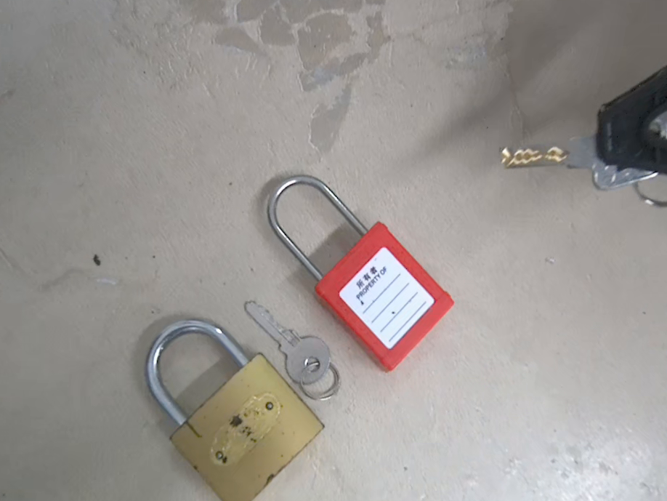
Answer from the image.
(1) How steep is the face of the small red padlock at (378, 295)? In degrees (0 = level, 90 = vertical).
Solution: 2°.
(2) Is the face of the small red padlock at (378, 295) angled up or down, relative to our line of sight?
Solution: Up.
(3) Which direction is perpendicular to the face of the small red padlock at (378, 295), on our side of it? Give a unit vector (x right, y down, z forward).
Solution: (0.01, -0.27, -0.96)
